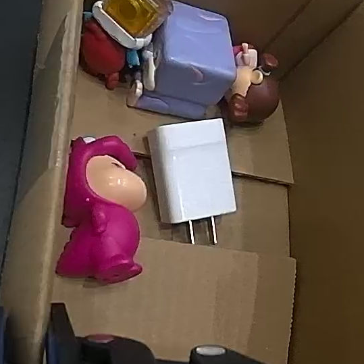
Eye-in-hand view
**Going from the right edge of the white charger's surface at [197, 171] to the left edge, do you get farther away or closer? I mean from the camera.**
Closer

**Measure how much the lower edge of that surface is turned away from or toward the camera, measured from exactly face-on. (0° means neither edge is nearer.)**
Toward by 7°

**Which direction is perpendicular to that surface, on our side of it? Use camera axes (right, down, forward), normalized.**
[0.40, -0.09, -0.91]

